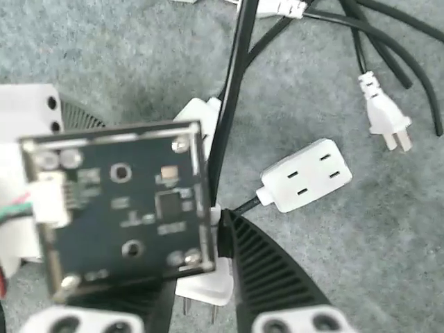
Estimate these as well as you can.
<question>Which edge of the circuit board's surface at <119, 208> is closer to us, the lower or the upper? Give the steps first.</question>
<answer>Normal (right, down, forward): x=0.25, y=0.12, z=-0.96
Result: the upper edge</answer>
